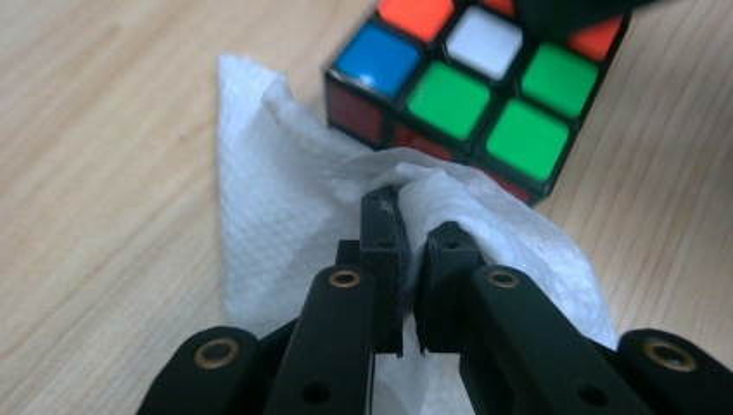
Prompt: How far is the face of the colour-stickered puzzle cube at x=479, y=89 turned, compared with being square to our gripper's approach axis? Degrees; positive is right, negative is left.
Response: 0

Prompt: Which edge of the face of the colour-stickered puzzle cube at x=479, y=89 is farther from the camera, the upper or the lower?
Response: upper

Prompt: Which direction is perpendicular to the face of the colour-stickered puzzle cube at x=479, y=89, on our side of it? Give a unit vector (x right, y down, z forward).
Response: (0.00, -0.21, -0.98)

